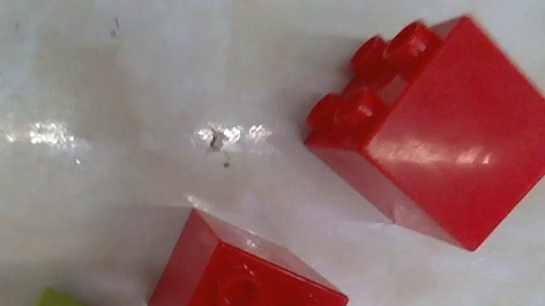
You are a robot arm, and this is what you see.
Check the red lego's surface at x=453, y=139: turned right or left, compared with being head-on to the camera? Right.
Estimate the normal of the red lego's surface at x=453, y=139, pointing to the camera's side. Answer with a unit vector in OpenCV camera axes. [0.29, 0.07, -0.96]
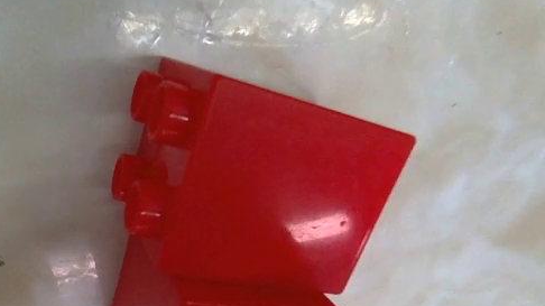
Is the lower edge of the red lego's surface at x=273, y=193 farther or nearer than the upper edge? Farther.
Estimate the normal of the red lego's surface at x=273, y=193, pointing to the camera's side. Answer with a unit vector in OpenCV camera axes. [0.44, 0.25, -0.86]
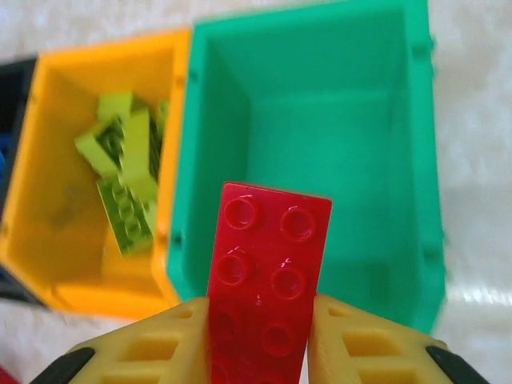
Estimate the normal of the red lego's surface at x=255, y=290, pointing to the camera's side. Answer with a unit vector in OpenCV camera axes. [-0.14, 0.02, -0.99]
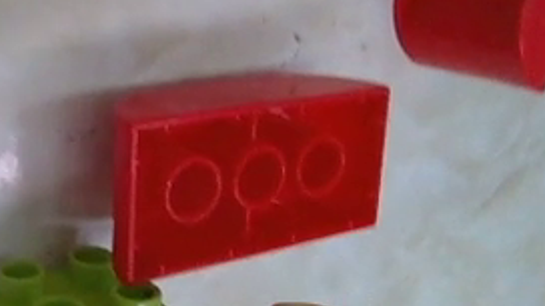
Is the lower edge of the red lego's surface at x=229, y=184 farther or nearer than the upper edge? Farther.
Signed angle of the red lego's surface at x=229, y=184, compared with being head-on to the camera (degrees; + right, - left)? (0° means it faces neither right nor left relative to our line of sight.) 41
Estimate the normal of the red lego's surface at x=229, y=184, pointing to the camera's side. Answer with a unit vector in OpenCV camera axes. [0.66, 0.29, -0.70]
